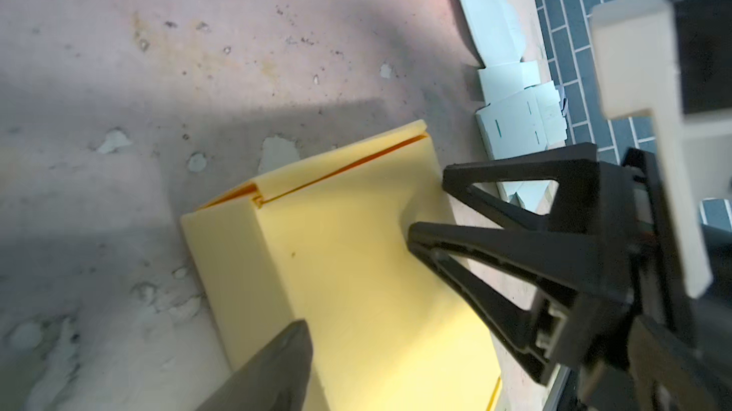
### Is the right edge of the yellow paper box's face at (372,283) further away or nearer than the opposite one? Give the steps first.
Normal (right, down, forward): (0.69, -0.14, -0.71)
Result: Further away

